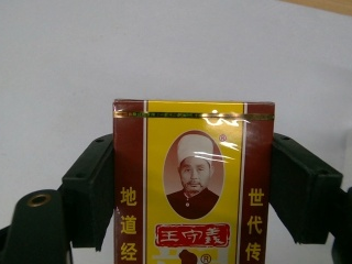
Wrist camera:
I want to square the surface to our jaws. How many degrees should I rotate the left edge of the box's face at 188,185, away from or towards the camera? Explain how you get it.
Normal (right, down, forward): (0.03, 0.09, -1.00)
Line between the fingertips: (1.00, 0.01, 0.03)
Result: 0°
